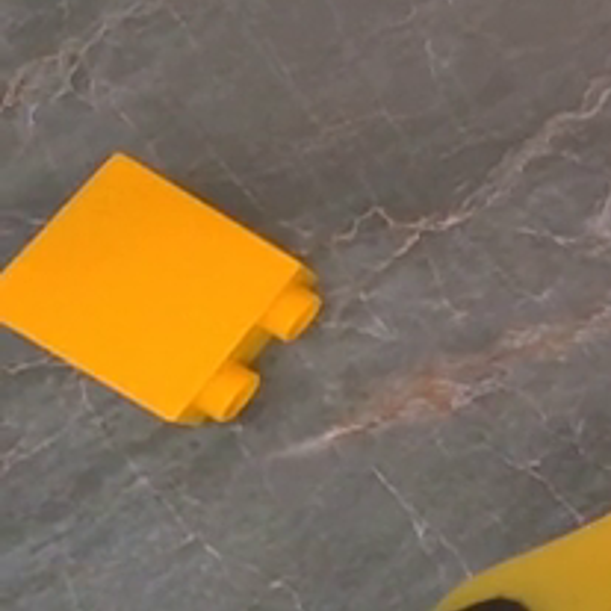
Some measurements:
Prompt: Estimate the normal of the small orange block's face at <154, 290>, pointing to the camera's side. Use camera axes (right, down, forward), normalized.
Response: x=-0.21, y=-0.14, z=-0.97

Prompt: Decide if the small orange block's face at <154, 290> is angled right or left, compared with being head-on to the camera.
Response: left

